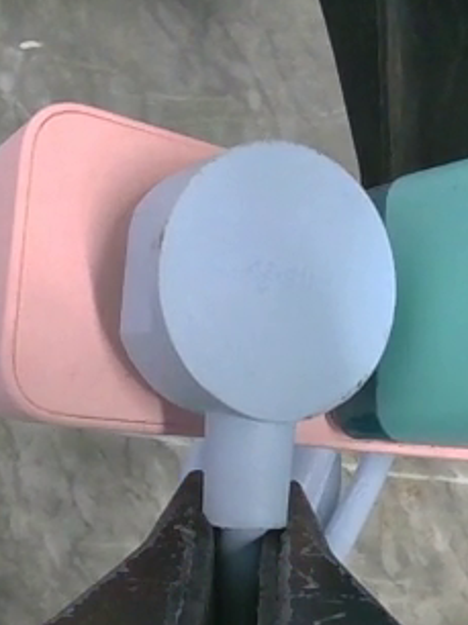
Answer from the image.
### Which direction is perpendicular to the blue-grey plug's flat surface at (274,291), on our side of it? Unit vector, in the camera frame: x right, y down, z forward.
[0.30, -0.07, -0.95]

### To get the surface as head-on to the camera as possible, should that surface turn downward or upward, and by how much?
turn it down by 6 degrees

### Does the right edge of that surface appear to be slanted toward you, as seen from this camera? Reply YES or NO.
NO

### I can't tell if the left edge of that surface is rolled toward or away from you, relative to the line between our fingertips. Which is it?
toward

